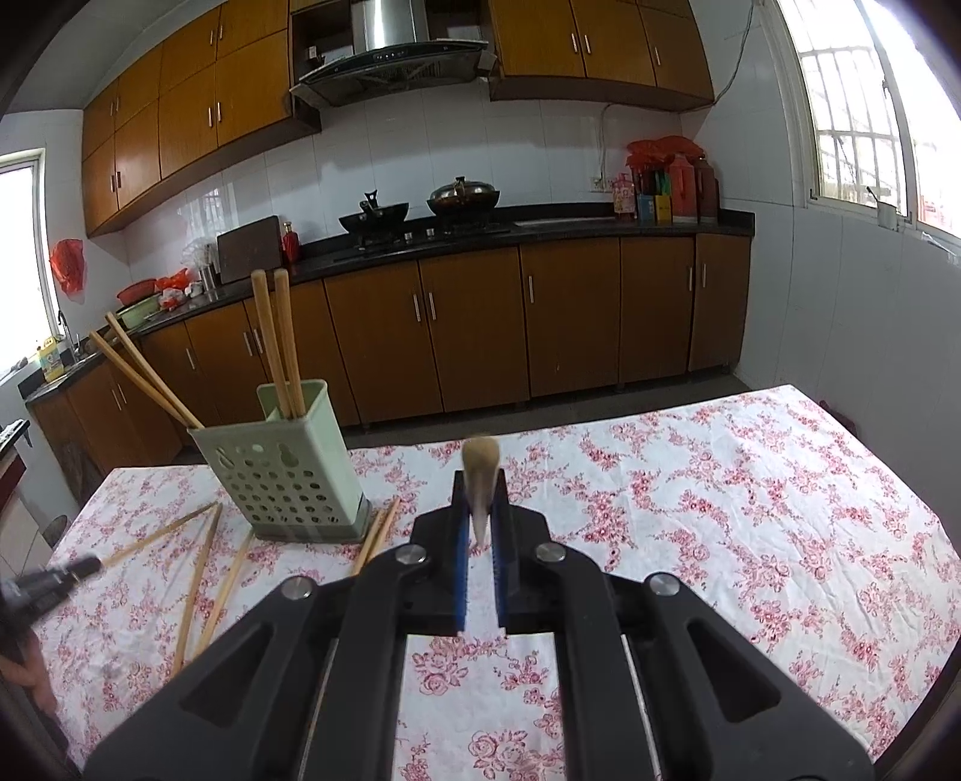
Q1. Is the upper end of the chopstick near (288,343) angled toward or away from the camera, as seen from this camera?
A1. toward

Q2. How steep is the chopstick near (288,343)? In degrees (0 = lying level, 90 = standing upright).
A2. 61°

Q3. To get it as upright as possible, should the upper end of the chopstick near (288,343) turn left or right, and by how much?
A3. turn it 7° left

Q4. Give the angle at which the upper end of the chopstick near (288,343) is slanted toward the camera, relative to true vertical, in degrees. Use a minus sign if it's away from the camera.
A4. 28

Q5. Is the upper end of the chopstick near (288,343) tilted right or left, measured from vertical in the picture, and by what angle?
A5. 8° left

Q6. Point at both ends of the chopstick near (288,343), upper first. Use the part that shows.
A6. (279,269) and (302,417)

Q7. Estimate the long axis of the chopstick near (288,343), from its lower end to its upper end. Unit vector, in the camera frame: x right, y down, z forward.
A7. (0.25, -0.63, -0.73)

